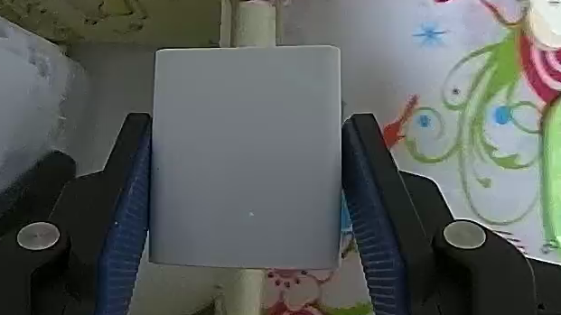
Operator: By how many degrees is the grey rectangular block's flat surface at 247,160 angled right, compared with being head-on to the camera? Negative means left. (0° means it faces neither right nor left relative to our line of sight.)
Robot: -7
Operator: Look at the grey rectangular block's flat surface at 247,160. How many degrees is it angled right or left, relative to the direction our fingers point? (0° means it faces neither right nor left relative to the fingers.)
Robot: left by 9°
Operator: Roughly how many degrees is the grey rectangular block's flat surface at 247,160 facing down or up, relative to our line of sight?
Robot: up by 2°
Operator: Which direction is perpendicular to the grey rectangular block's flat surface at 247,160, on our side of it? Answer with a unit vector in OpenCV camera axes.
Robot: (-0.07, -0.04, -1.00)
